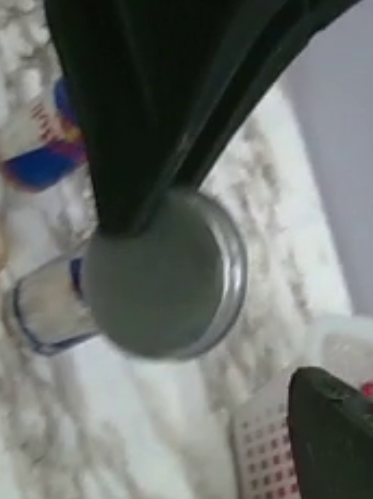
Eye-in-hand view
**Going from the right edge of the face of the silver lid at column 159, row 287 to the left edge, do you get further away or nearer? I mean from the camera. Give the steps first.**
Normal (right, down, forward): (-0.43, -0.01, -0.90)
Result: further away

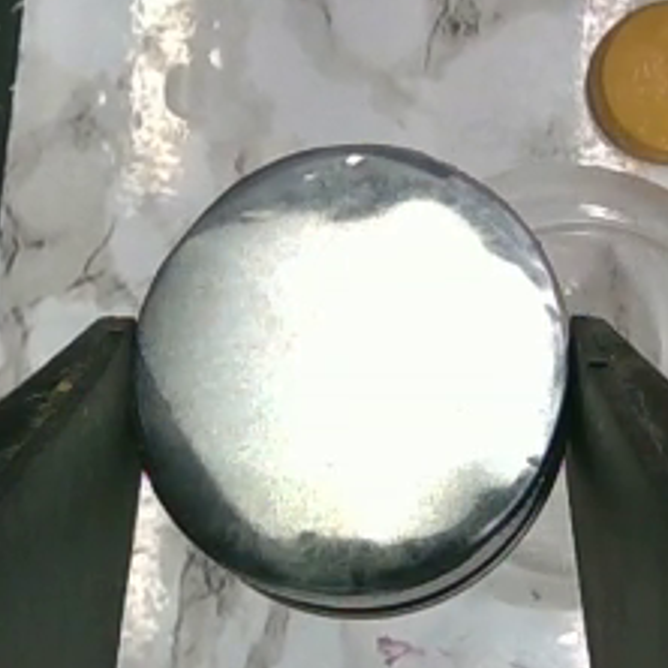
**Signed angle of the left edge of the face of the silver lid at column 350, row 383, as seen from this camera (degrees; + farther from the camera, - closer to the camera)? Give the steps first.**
Normal (right, down, forward): (-0.11, -0.19, -0.98)
Result: 5

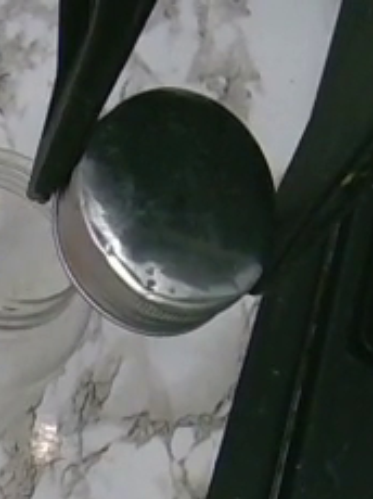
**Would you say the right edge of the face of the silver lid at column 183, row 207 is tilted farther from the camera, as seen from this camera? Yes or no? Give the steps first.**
Normal (right, down, forward): (0.49, -0.39, -0.78)
Result: yes

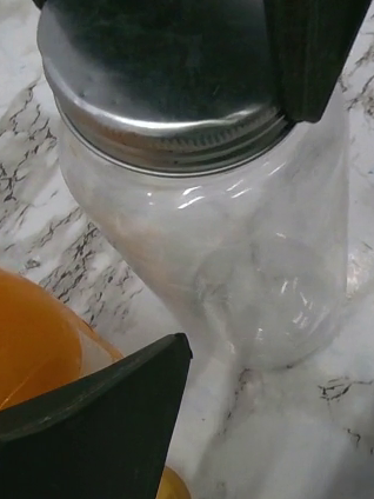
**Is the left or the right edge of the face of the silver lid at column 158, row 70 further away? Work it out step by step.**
Normal (right, down, forward): (-0.22, -0.38, -0.90)
Result: left

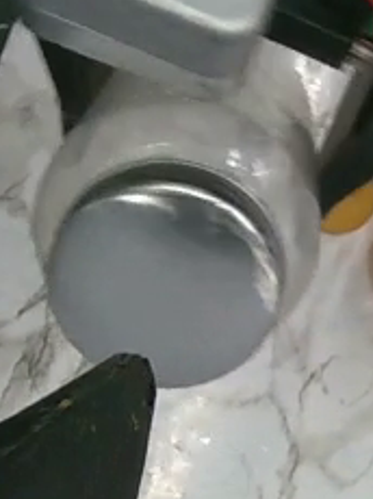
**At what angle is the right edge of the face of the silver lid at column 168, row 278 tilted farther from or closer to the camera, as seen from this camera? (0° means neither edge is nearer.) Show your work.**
Normal (right, down, forward): (-0.08, 0.41, -0.91)
Result: 6 degrees closer

